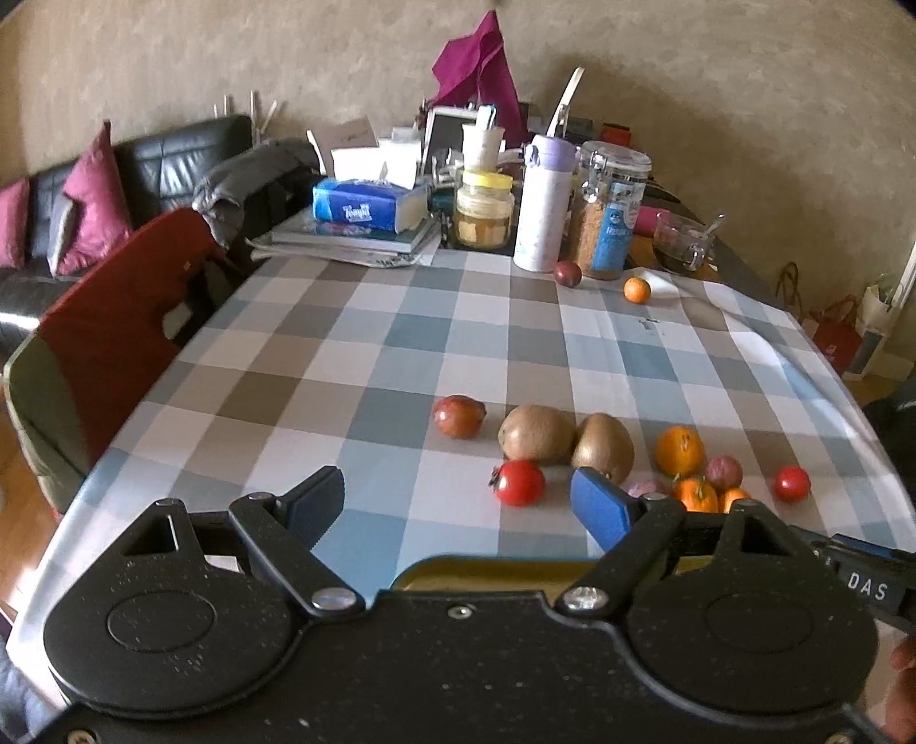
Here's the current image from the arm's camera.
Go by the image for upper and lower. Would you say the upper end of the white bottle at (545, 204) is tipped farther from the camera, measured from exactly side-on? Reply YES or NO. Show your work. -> Ends: upper (554, 137); lower (534, 272)
Axis, lower to upper (right, down, forward): [0.07, -0.78, -0.62]
Result: NO
